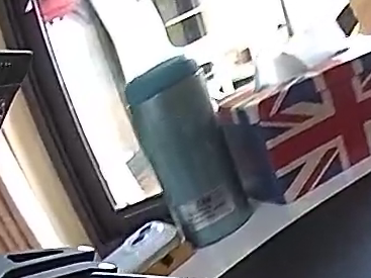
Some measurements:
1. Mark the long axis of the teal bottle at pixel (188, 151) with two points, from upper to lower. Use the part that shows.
(161, 62) and (221, 239)
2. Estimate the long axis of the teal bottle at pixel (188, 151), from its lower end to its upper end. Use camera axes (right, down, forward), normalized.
[-0.38, -0.91, -0.16]
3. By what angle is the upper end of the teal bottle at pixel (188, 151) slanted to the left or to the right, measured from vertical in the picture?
19° left.
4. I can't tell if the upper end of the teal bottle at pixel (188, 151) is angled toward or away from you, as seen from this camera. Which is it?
Toward.
